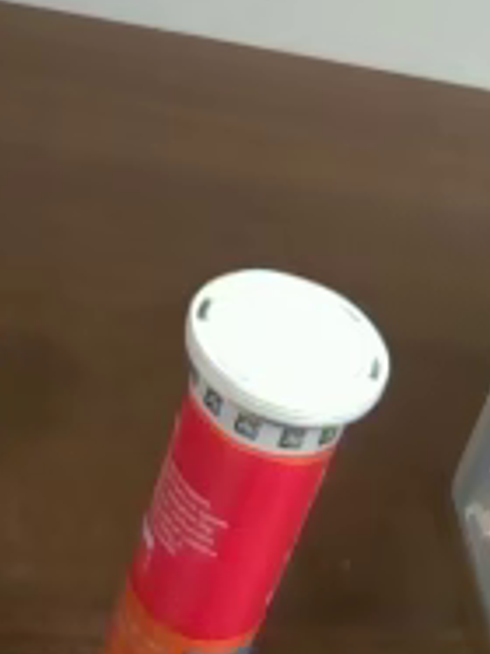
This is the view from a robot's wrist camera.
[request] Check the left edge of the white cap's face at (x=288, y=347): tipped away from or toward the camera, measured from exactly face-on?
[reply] Toward the camera.
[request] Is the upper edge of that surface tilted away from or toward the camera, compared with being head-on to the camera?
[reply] Away from the camera.
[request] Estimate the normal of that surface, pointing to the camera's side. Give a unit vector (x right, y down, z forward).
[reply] (0.17, -0.72, -0.67)
